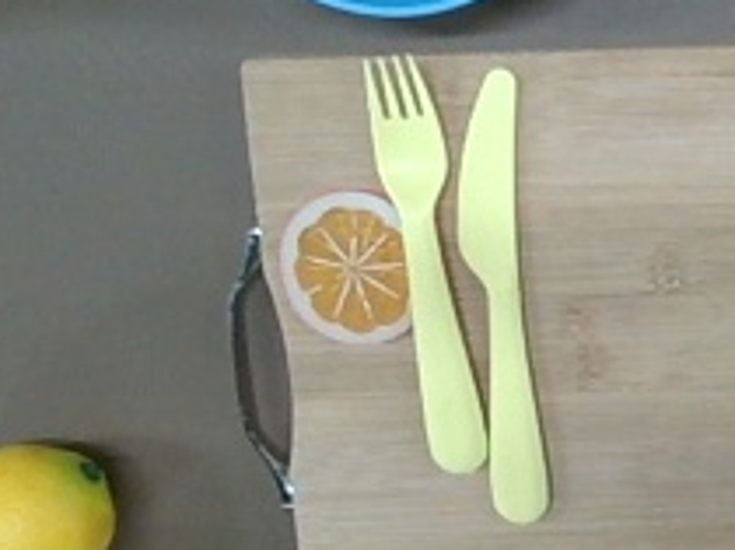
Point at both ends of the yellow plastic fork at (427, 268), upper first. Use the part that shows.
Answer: (394, 58) and (461, 473)
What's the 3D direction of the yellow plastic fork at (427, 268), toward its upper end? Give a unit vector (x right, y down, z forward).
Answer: [-0.16, -0.97, -0.17]
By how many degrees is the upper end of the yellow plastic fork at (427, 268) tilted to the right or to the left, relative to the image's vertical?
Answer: left by 9°
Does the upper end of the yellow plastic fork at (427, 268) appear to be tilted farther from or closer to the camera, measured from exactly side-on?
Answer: closer
